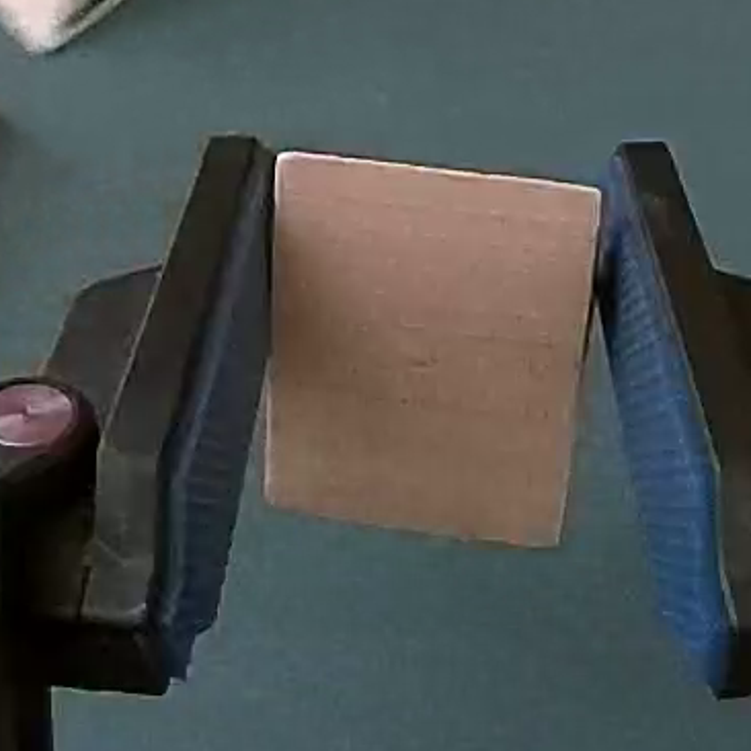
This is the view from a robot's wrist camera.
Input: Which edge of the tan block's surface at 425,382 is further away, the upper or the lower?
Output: Lower
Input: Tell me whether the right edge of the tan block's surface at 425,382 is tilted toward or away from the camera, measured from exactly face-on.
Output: Toward
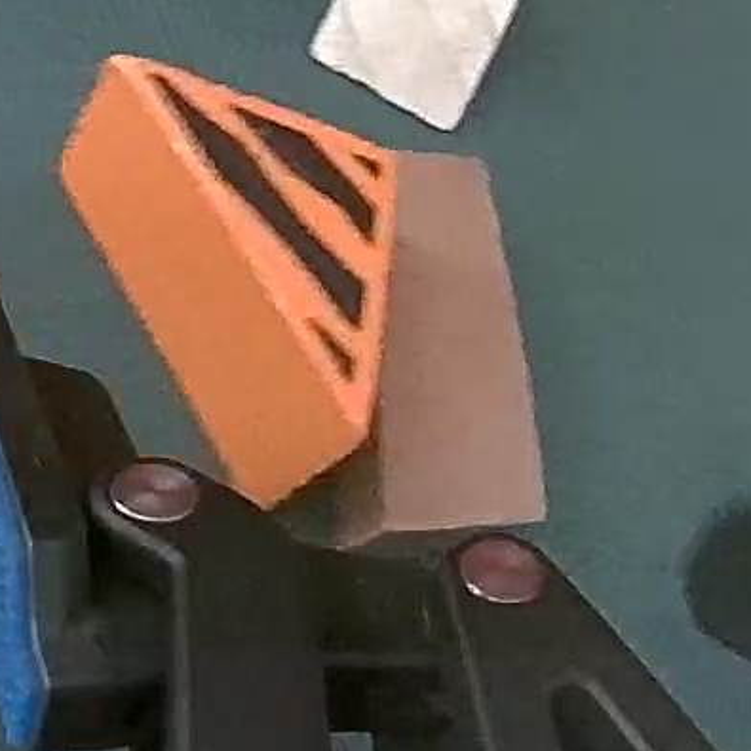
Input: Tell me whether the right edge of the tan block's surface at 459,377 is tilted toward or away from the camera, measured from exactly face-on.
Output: Away
